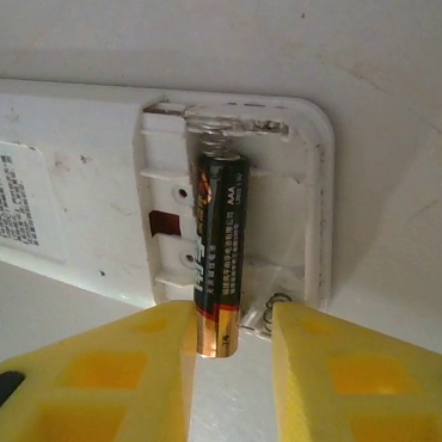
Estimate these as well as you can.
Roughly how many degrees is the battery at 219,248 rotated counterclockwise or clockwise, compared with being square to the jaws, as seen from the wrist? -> Clockwise by 1°.
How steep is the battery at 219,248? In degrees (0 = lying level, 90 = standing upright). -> 6°.
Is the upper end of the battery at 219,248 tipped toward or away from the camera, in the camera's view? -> Toward.
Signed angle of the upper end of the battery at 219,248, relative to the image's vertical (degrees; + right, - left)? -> 0
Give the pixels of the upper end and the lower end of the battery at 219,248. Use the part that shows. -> 220,148 and 218,356
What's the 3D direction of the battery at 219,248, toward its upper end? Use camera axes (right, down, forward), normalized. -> x=0.01, y=-0.93, z=-0.38
